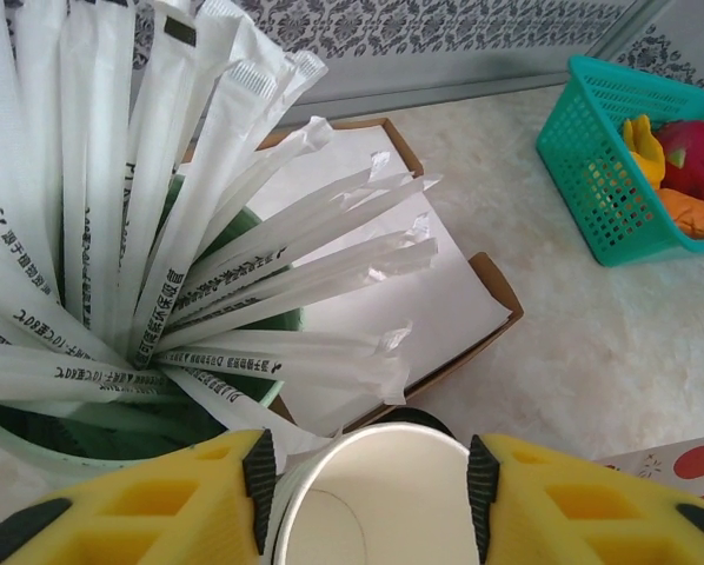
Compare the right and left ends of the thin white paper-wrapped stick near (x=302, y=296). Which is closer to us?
the right end
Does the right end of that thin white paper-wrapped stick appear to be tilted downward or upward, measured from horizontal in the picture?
upward
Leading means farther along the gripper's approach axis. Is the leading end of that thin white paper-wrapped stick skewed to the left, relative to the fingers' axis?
yep
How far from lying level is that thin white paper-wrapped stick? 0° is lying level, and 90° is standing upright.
61 deg
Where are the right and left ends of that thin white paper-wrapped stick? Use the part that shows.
(x=439, y=252) and (x=154, y=344)
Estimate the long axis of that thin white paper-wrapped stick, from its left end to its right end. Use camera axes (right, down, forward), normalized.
(0.79, -0.25, -0.56)
